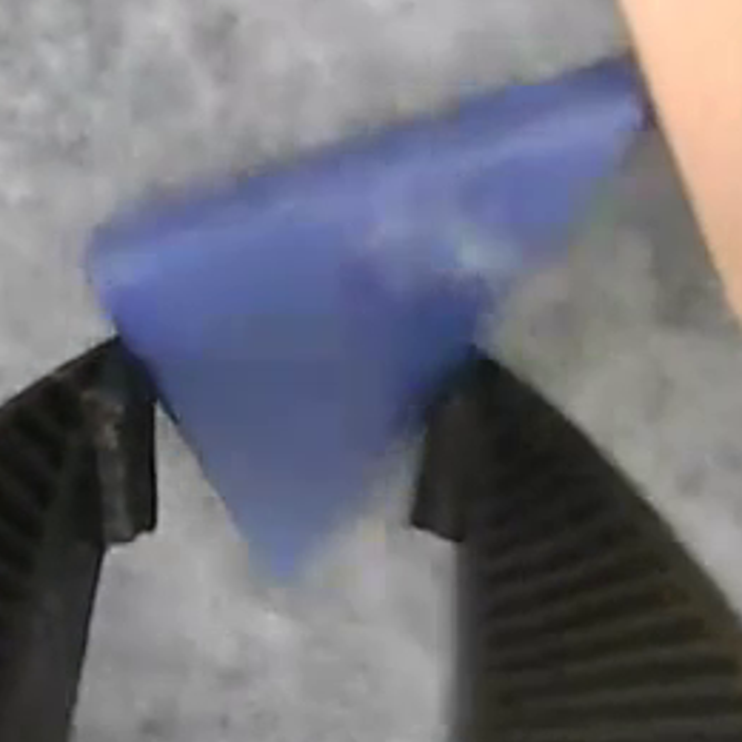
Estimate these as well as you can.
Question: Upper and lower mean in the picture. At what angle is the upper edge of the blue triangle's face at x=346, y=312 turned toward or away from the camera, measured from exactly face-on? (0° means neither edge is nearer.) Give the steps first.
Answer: Normal (right, down, forward): x=0.04, y=0.70, z=-0.71
Result: 42° toward

